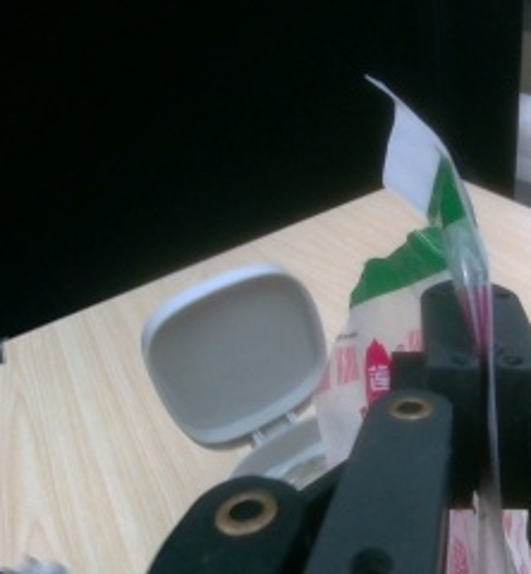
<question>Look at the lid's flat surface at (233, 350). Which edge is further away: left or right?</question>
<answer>the right edge</answer>
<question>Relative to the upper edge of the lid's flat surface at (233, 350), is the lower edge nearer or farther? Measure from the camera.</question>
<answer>farther</answer>
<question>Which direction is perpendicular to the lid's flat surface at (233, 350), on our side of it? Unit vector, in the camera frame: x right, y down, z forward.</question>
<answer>[0.44, 0.38, -0.81]</answer>
